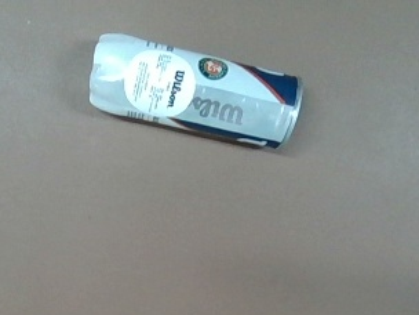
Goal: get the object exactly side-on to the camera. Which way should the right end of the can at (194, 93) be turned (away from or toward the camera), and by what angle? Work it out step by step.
Ends: right (296, 120); left (91, 68)
Axis, left to right (right, down, forward): [0.96, 0.24, 0.12]
Result: Turn it 4° toward the camera.
